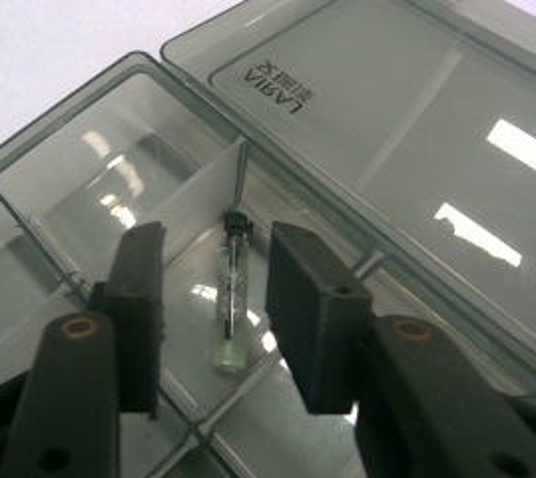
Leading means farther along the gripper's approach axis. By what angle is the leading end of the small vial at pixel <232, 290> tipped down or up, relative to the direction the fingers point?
52° up
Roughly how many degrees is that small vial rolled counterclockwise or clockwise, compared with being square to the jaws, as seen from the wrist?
7° clockwise
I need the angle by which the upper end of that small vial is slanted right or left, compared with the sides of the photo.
3° right
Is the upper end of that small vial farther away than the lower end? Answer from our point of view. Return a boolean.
true
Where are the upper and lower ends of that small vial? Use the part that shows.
<237, 213> and <228, 370>
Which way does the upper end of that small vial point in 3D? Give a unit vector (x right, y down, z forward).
(0.03, -0.93, 0.36)
